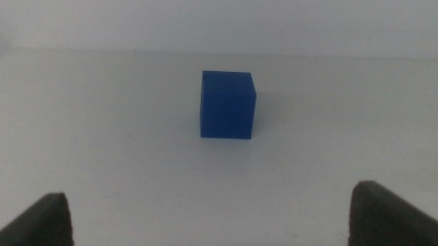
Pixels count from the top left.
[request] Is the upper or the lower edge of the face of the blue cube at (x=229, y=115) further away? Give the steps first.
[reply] Normal (right, down, forward): (0.02, 0.58, -0.82)
Result: The lower edge
